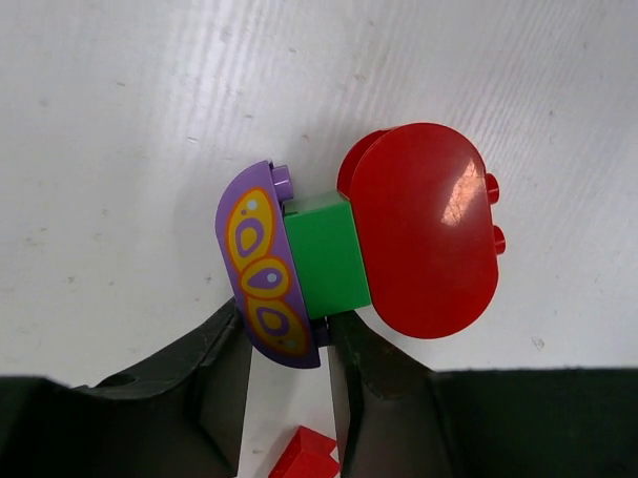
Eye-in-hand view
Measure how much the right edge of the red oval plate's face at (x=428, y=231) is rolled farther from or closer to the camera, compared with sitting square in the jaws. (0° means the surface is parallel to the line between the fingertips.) 0 degrees
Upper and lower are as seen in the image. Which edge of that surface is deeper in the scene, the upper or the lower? The lower edge
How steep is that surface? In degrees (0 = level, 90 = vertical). 3 degrees
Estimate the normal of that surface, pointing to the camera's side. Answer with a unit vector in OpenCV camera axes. [0.03, 0.22, -0.97]
